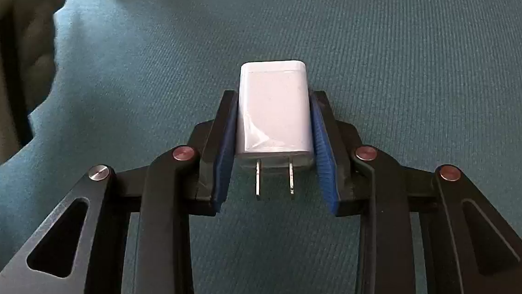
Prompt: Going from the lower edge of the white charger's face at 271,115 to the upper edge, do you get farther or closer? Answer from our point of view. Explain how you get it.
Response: Normal (right, down, forward): x=-0.11, y=-0.34, z=-0.93
Result: Farther.

